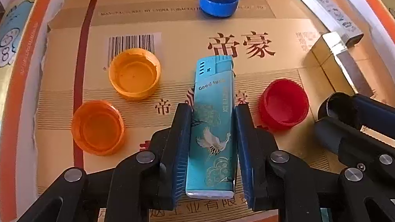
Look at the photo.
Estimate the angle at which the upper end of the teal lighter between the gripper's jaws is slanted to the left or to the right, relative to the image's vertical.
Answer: Right by 3°
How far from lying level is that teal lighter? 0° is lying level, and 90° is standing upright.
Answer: 1°
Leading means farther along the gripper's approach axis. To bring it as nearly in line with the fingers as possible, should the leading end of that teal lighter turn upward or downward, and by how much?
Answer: Turn it down by 37°
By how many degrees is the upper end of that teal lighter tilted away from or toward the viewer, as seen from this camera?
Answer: Away by 21°
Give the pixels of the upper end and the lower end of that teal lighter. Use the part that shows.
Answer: <217, 55> and <209, 198>
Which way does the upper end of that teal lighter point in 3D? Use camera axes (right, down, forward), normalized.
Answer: x=0.08, y=-0.92, z=0.38
